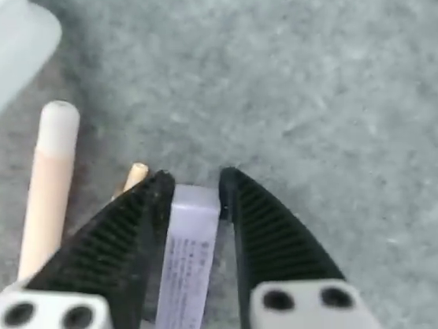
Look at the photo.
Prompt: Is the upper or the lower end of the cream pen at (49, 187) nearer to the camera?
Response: the upper end

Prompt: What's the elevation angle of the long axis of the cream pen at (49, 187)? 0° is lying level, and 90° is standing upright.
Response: 0 deg

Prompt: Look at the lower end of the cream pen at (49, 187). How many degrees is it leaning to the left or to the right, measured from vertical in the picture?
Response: to the left by 10 deg

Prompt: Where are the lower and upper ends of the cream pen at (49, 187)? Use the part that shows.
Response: (33, 281) and (64, 101)

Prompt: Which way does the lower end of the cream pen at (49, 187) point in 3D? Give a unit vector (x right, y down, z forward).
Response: x=-0.27, y=0.91, z=0.30

